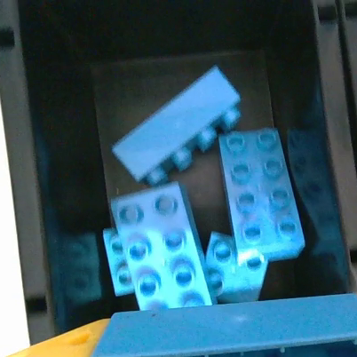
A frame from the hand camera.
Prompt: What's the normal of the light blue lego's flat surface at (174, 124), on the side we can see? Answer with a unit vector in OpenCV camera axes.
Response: x=-0.08, y=-0.12, z=-0.99

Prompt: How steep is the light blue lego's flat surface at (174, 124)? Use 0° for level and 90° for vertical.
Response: 2 deg.

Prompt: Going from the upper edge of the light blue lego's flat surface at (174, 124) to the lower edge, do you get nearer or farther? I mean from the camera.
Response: Nearer.

